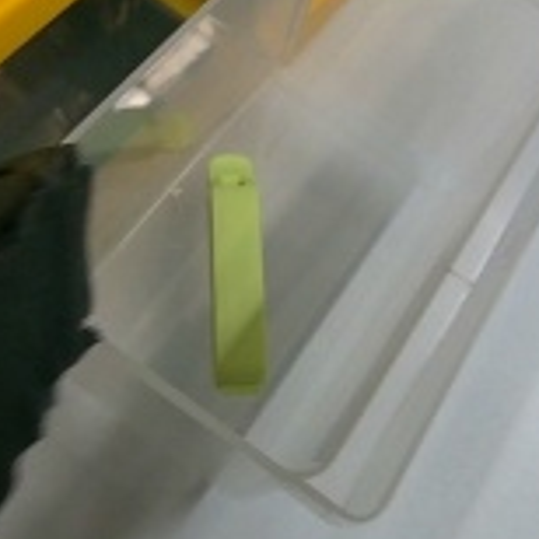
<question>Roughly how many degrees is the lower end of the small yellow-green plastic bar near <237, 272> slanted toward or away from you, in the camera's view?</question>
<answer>18 degrees toward me.</answer>
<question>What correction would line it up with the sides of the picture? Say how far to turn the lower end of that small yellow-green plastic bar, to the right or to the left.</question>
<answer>Turn it 2 degrees to the left.</answer>
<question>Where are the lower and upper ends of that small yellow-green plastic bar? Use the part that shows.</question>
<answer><242, 394> and <232, 155></answer>
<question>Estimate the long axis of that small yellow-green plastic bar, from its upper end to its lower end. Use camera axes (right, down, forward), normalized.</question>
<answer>x=0.06, y=0.95, z=-0.31</answer>
